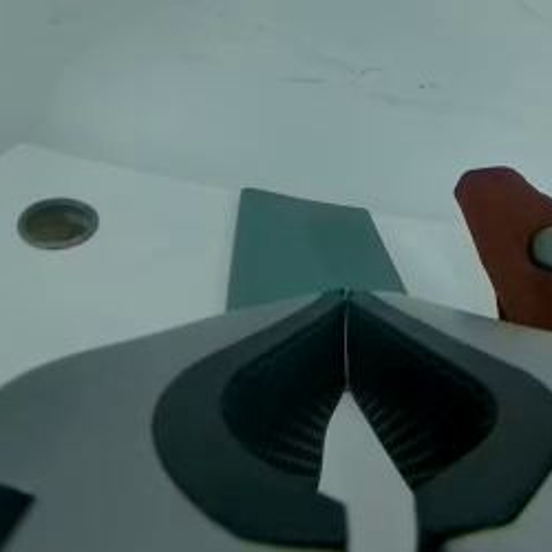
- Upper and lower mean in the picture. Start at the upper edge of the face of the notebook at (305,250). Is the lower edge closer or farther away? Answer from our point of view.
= Closer.
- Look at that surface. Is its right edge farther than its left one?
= Yep.
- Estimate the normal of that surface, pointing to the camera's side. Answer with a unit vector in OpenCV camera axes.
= (0.21, -0.70, -0.69)
